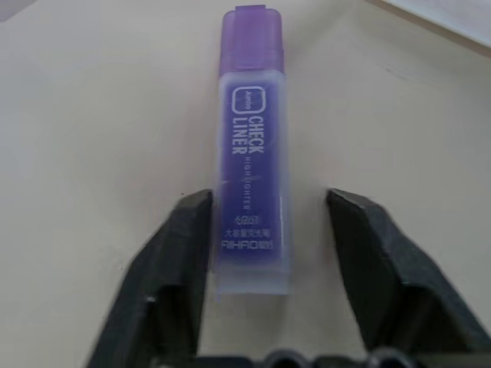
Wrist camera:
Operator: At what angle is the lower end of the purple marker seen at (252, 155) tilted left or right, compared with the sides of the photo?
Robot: 1° left.
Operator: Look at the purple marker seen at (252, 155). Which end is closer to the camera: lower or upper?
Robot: The lower end.
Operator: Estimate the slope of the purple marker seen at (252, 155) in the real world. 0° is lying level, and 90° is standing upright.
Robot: 5°.
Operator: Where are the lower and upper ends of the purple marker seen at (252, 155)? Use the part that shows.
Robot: (250, 293) and (254, 5)
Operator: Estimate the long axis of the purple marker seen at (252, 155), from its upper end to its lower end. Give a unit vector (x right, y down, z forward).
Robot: x=-0.02, y=0.95, z=-0.32
